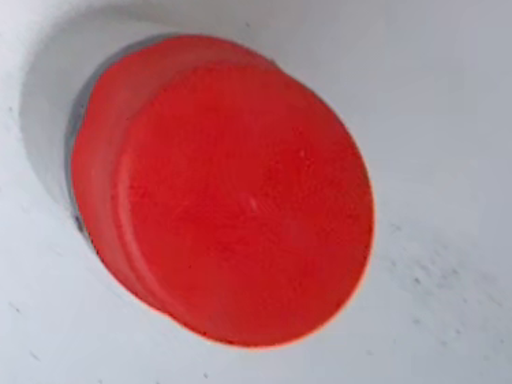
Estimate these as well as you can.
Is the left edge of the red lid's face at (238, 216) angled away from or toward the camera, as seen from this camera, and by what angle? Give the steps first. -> Normal (right, down, forward): (0.37, 0.20, -0.91)
Result: 21 degrees toward the camera
